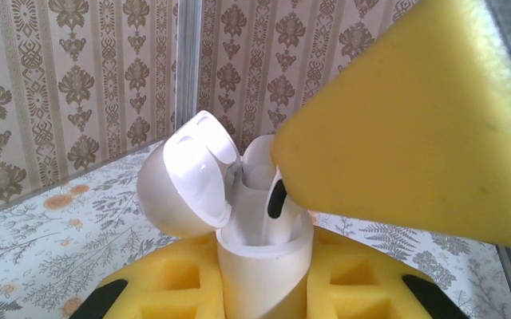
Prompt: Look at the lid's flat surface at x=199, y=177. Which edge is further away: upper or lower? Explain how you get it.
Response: Normal (right, down, forward): [0.80, -0.54, -0.26]
Result: The upper edge

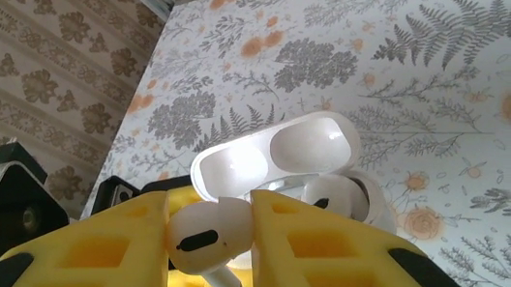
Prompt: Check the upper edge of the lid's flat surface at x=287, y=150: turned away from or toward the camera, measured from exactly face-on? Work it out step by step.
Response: Normal (right, down, forward): [-0.21, 0.28, -0.94]
Result: Toward the camera

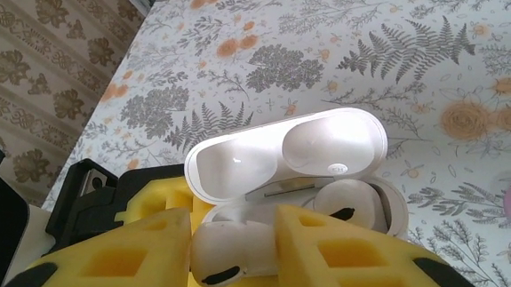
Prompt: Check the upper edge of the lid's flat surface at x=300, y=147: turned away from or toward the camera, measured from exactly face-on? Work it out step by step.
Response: Normal (right, down, forward): [-0.14, 0.30, -0.94]
Result: Toward the camera

